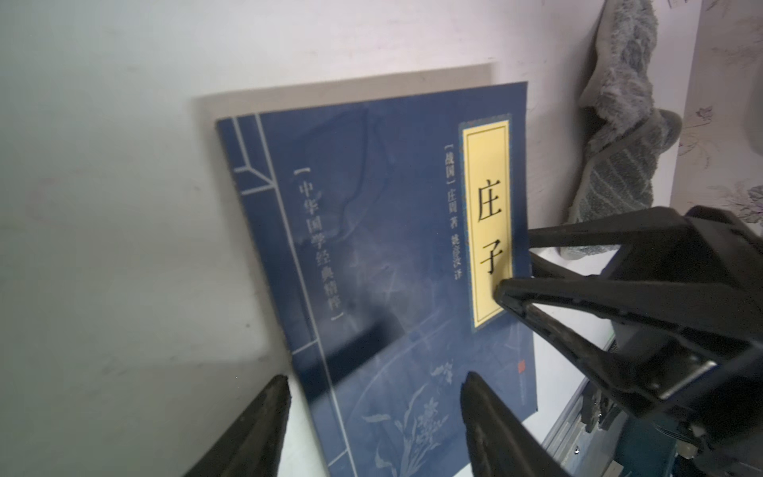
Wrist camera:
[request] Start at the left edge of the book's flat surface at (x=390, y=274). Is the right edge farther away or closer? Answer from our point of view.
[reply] Farther away
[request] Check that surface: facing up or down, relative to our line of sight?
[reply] Down
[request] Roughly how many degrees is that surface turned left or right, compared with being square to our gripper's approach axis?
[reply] Right by 30°
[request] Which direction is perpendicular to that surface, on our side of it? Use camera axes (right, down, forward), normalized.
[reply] [0.51, 0.22, -0.83]
